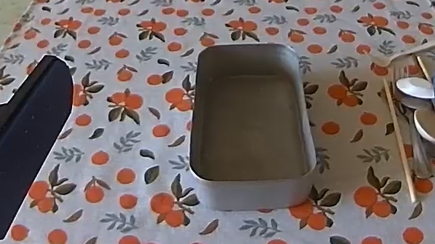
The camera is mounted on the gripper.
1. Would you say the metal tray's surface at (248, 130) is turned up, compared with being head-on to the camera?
Yes
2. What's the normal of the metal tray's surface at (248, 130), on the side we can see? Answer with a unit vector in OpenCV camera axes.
x=-0.06, y=-0.66, z=-0.75
